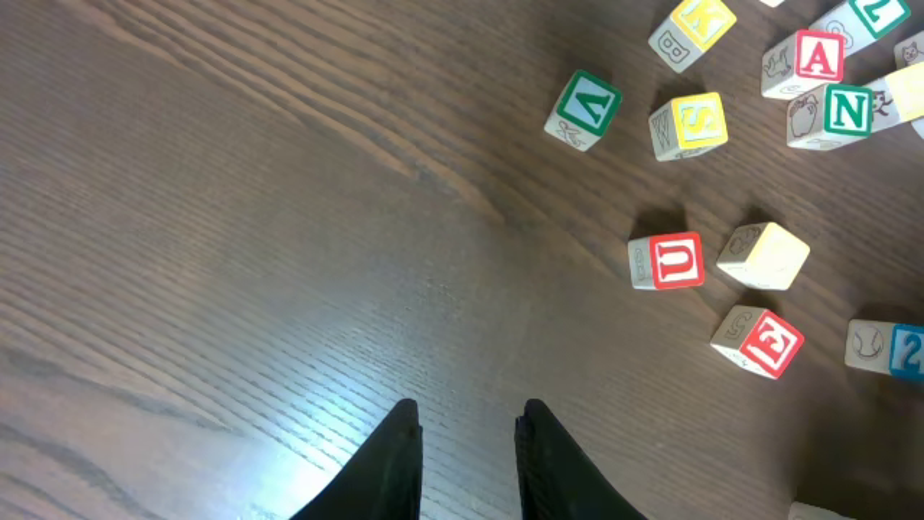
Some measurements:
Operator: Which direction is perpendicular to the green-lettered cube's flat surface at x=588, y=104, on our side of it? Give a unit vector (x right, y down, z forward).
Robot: [0.03, -0.04, -1.00]
